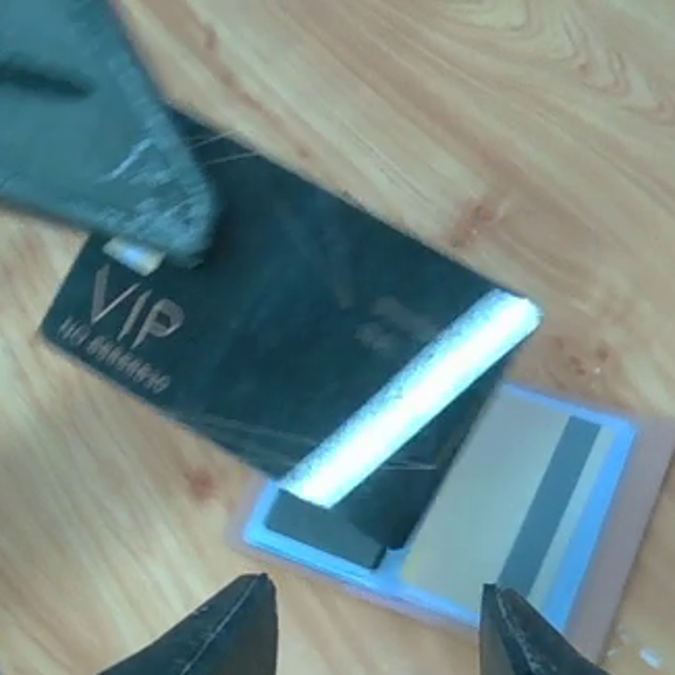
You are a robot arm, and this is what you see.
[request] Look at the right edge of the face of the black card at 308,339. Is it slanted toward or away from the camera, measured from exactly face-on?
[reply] Toward the camera.
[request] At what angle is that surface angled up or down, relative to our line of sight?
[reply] 11 degrees up.
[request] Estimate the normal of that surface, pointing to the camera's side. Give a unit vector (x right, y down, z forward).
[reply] (-0.21, -0.19, -0.96)
